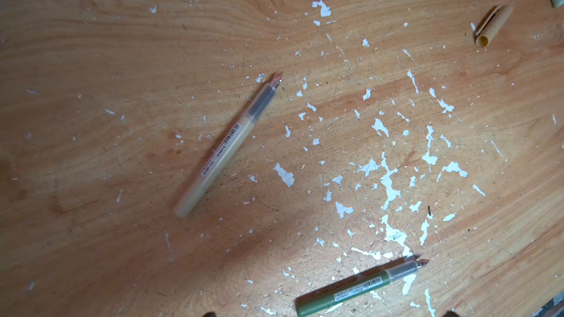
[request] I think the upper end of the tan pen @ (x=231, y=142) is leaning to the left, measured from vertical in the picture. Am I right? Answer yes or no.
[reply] no
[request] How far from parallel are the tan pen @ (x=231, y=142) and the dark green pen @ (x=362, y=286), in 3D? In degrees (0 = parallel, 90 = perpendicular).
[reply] 42 deg
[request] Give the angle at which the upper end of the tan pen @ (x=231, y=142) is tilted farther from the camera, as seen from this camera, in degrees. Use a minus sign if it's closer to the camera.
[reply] 9
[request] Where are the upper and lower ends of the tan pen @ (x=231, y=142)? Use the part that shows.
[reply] (x=282, y=73) and (x=177, y=215)
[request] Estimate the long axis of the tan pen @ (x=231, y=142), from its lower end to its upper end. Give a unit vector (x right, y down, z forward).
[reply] x=0.57, y=-0.79, z=0.21
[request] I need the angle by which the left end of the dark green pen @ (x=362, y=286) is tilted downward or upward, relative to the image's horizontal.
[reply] 21 deg down
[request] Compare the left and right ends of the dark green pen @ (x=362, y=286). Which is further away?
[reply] right
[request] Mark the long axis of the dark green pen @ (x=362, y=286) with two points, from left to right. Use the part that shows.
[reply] (x=296, y=311) and (x=428, y=260)
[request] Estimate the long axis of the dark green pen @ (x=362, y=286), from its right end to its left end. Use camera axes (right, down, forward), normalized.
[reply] x=-0.97, y=0.20, z=-0.11
